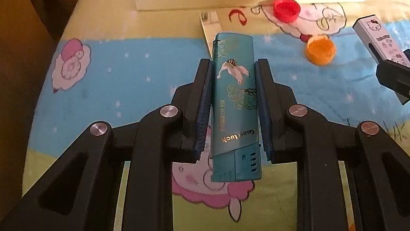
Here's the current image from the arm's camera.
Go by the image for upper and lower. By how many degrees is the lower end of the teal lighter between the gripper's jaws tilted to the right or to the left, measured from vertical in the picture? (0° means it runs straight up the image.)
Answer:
Right by 2 deg
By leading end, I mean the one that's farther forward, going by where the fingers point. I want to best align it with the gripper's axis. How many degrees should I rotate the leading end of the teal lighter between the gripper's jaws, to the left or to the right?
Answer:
Turn it right by 2 deg
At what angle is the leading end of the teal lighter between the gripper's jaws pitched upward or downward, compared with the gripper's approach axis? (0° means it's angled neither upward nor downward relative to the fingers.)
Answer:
Up by 37 deg
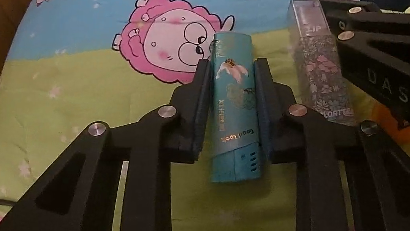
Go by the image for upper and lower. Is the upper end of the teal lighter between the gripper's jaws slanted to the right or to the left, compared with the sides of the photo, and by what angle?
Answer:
Left by 2 deg
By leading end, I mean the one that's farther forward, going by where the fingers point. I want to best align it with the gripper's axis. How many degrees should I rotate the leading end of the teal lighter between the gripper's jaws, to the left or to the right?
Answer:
Turn it right by 2 deg
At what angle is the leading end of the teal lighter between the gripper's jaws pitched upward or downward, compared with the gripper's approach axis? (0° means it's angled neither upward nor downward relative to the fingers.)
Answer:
Up by 31 deg
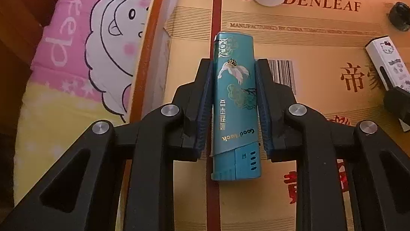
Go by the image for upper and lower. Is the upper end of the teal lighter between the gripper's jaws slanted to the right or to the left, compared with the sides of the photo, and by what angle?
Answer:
Left by 1 deg
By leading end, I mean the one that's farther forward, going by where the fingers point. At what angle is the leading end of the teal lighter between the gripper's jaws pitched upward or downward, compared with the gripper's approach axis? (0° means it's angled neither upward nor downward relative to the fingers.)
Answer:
Up by 43 deg
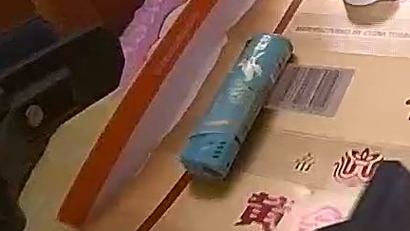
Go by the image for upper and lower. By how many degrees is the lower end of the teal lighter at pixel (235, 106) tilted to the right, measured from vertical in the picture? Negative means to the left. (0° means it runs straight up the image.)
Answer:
-28
